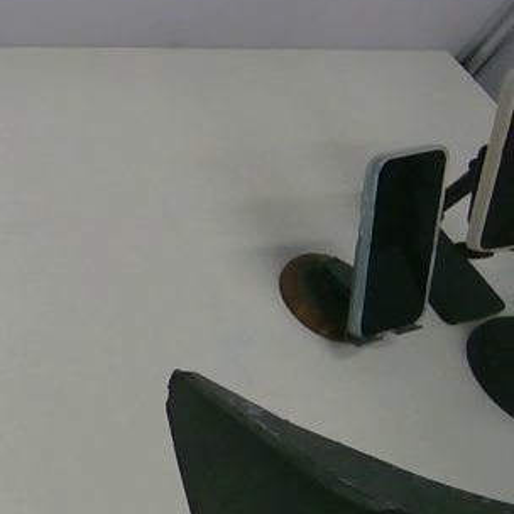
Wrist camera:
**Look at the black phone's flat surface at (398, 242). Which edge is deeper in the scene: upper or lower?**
lower

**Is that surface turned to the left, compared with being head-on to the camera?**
no

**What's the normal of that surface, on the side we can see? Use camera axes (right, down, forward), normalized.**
x=0.66, y=0.25, z=-0.71

